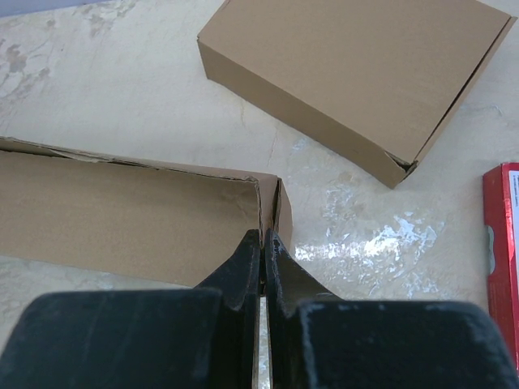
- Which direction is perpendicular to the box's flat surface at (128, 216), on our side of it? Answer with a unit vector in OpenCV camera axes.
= [-0.24, -0.03, -0.97]
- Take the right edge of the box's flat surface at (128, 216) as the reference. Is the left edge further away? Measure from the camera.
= Yes.
